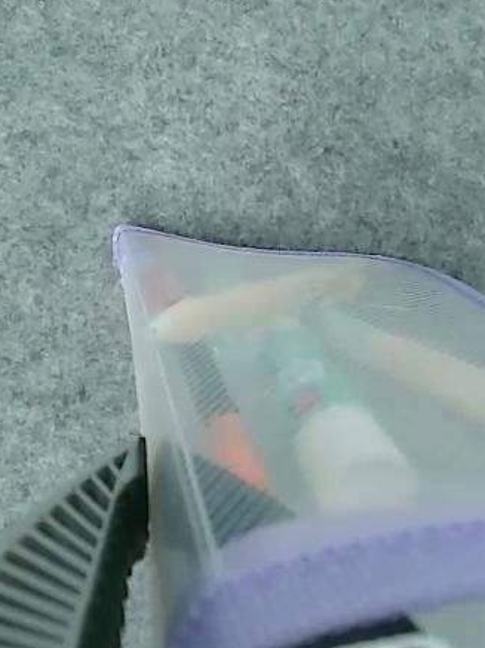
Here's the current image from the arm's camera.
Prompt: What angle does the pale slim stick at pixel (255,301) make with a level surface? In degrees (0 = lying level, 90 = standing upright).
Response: 19 degrees.

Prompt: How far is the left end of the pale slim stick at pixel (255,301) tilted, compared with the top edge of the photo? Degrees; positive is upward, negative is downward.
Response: -13

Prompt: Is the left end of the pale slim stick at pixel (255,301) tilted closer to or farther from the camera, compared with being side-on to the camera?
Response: Closer to the camera.

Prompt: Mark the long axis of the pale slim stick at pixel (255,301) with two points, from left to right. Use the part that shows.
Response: (152,325) and (362,276)

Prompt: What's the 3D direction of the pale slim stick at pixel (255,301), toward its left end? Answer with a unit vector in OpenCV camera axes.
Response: x=-0.83, y=0.21, z=-0.51

